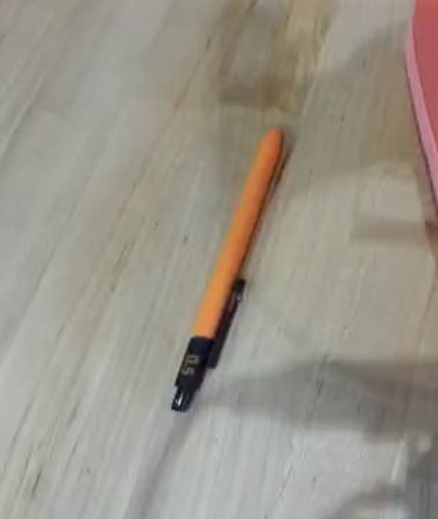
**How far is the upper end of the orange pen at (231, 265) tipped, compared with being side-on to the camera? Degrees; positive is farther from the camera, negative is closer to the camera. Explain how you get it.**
Ends: upper (276, 129); lower (182, 411)
Axis, lower to upper (right, down, forward): (0.29, -0.93, 0.23)
Result: 14

